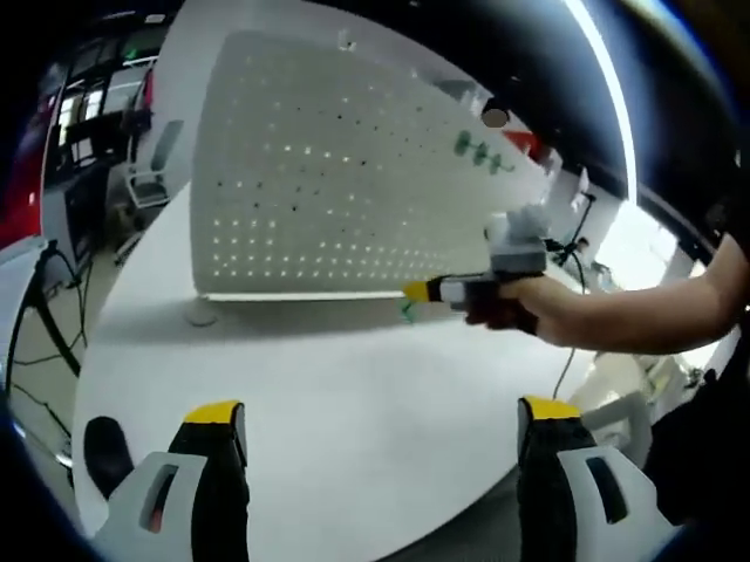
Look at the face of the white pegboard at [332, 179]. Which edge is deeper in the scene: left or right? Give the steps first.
Normal (right, down, forward): (0.42, 0.59, -0.70)
Result: Right.

